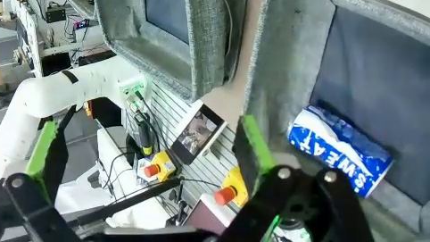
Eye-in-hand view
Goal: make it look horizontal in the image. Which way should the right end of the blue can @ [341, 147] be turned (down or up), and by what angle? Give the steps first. Ends: right [384, 176]; left [296, 117]
Result: turn it up by 34 degrees
